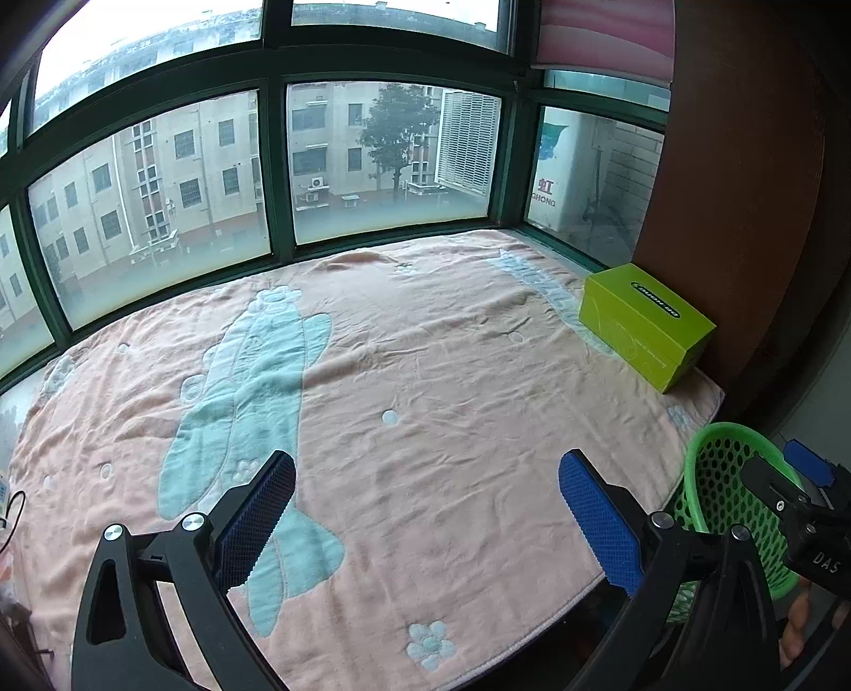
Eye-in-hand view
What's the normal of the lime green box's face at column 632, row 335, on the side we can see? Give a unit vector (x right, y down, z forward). [-0.91, 0.31, -0.29]
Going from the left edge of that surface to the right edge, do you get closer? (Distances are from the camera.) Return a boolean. True
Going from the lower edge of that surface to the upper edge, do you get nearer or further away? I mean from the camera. Nearer
